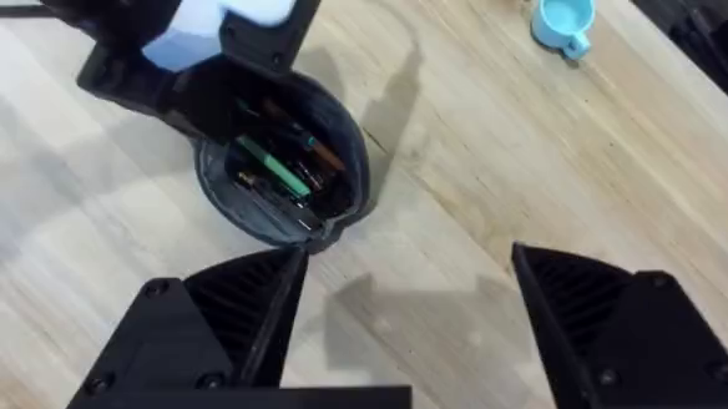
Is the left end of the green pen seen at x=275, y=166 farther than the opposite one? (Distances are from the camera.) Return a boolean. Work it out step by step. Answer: Ends: left x=240, y=136; right x=308, y=195
Axis, right to left (right, down, forward): x=-0.75, y=-0.65, z=0.15
Result: true
